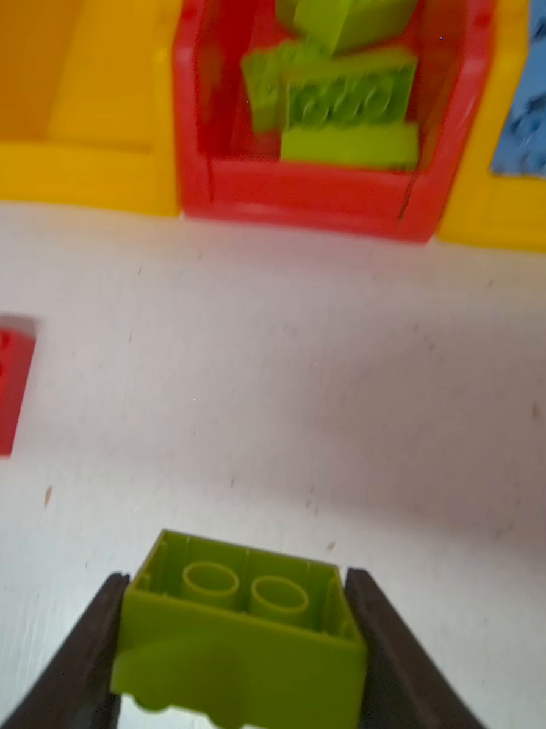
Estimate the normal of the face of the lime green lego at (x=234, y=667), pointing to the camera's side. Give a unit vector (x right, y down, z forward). (-0.03, 0.10, -0.99)
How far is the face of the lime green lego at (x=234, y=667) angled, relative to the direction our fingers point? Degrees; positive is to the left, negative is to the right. 9
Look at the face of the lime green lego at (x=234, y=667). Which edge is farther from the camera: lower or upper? Lower
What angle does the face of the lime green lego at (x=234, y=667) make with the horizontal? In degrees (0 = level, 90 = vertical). 17°
